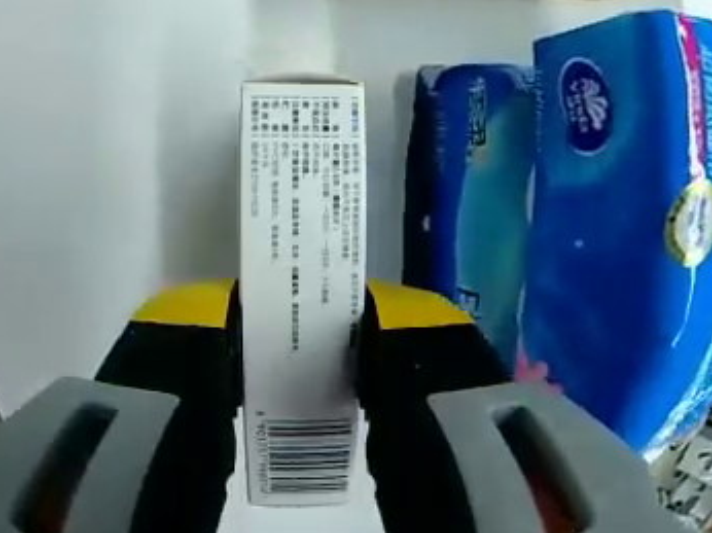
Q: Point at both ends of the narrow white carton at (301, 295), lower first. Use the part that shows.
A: (302, 505) and (297, 79)
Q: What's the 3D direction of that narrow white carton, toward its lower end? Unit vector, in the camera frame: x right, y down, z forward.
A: [0.01, 0.97, 0.25]
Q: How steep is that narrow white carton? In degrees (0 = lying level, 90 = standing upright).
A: 5°.
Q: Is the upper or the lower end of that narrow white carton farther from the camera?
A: Lower.
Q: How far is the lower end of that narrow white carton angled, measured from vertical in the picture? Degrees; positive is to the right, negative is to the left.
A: 1
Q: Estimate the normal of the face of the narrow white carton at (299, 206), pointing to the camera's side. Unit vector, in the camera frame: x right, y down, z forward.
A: [0.21, 0.28, -0.94]
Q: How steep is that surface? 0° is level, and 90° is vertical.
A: 7°.
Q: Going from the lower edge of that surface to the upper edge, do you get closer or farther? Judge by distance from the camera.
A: Closer.
